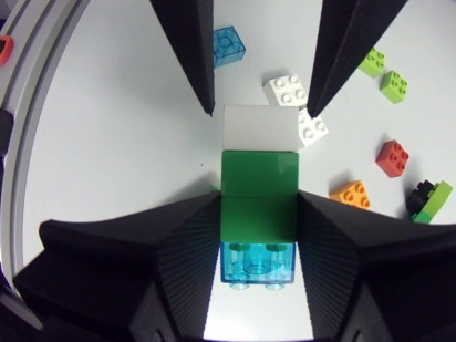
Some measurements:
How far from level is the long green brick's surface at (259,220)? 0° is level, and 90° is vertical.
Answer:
18 degrees
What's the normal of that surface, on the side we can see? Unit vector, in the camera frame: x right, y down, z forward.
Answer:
(-0.11, -0.03, -0.99)
